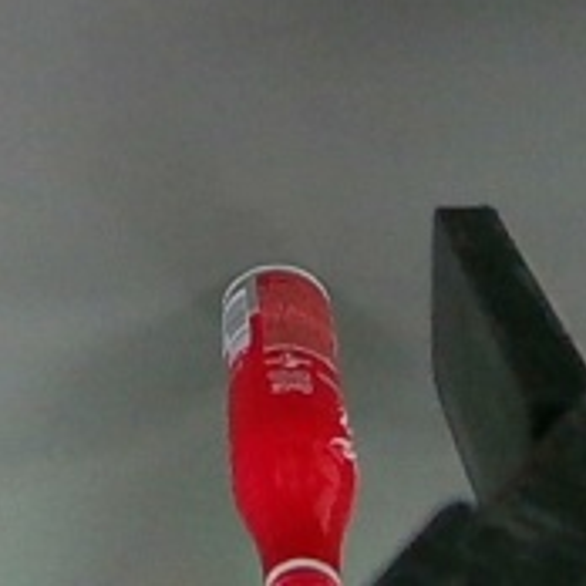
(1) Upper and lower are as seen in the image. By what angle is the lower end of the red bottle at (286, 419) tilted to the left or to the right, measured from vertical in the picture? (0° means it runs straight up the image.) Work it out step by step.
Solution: Ends: lower (300, 585); upper (273, 267)
Result: right by 5°
